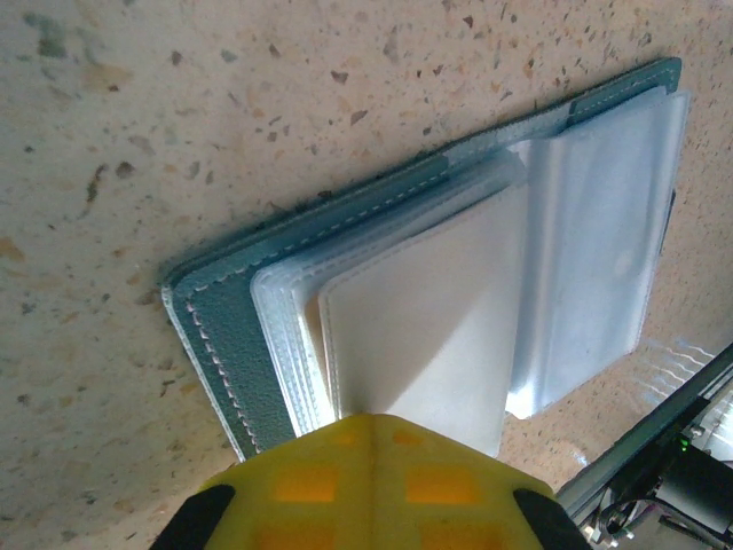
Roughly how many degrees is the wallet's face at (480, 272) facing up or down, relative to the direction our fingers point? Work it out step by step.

Normal (right, down, forward): [0.60, 0.36, -0.72]
Fingers: [0.02, -0.46, 0.89]
Result: 0°

